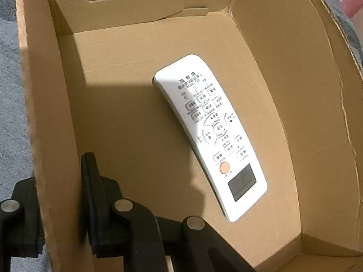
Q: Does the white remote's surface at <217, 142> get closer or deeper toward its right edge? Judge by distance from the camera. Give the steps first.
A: Normal (right, down, forward): [0.38, -0.13, -0.91]
Result: deeper
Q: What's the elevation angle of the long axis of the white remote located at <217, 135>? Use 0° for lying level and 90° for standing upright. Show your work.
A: Ends: lower <249, 213>; upper <174, 60>
Axis, upper to lower (right, down, forward): [0.49, 0.87, 0.09]
Up: [0.36, -0.25, -0.90]
Result: 7 deg
